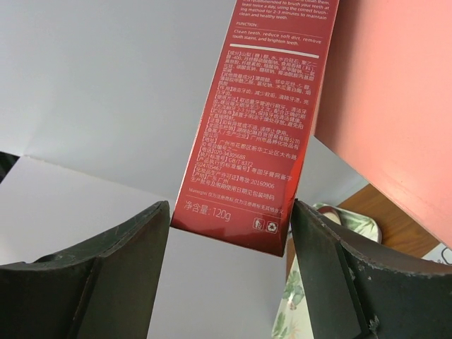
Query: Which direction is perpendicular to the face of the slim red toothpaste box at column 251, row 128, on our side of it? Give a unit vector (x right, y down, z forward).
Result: x=-0.18, y=-0.22, z=-0.96
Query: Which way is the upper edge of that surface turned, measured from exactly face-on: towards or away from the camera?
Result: Away
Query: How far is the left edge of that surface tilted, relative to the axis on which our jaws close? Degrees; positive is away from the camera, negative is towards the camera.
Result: 9
